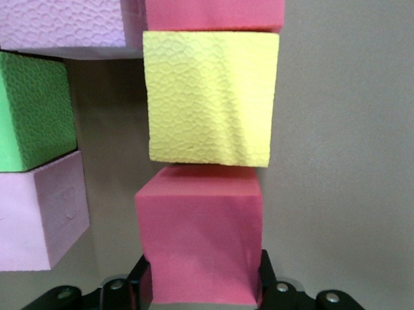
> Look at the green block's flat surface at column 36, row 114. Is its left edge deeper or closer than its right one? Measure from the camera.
closer
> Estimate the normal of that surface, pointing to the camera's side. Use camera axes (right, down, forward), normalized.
[1.00, 0.01, -0.03]
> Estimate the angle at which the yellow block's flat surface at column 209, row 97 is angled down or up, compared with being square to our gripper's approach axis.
down by 12 deg
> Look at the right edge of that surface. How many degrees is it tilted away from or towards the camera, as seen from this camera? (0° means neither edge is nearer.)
towards by 8 deg
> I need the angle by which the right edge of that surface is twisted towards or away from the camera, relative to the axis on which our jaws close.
towards by 5 deg
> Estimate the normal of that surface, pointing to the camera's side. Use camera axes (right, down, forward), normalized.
[-0.14, 0.25, -0.96]
